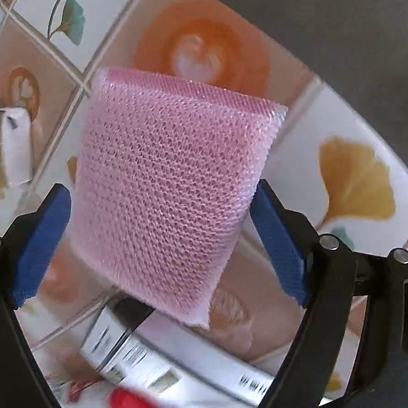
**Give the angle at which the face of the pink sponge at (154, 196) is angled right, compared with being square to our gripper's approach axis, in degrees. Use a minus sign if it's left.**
-26

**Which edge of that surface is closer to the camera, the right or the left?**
The right edge.

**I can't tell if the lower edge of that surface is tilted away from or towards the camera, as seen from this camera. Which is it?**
Away from the camera.

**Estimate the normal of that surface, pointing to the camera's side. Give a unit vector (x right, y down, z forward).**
x=-0.27, y=0.29, z=-0.92

